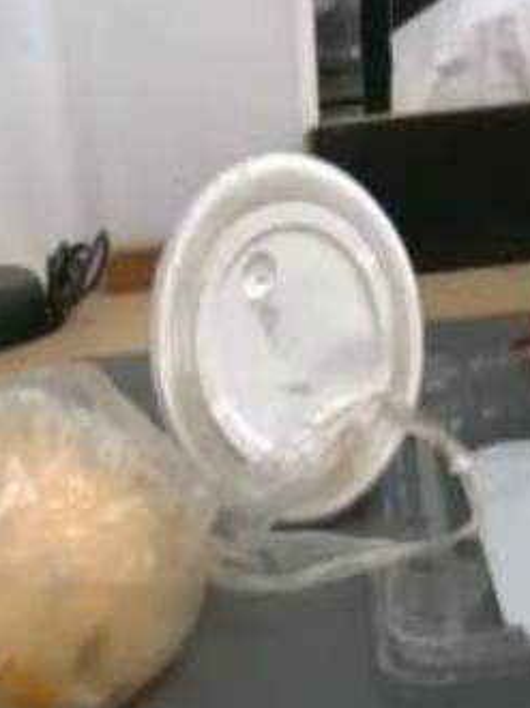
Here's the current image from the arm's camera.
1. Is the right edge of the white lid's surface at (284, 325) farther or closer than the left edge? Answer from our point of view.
farther
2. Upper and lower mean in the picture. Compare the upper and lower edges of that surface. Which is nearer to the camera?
the lower edge
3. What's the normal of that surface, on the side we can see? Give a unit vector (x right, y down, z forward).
x=0.15, y=-0.12, z=-0.98
